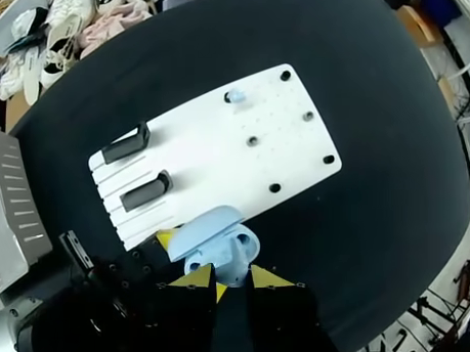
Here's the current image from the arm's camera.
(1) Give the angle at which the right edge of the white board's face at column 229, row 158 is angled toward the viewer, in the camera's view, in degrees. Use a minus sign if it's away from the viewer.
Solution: -3
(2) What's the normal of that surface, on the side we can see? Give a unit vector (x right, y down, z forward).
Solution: (0.07, -0.02, -1.00)
